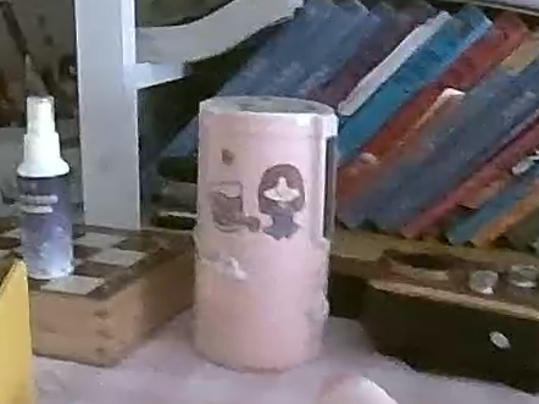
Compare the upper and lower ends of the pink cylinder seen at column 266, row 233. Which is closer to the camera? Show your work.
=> Ends: upper column 271, row 97; lower column 260, row 370
Axis, lower to upper (right, down, forward): [0.04, -0.98, -0.22]
Result: upper
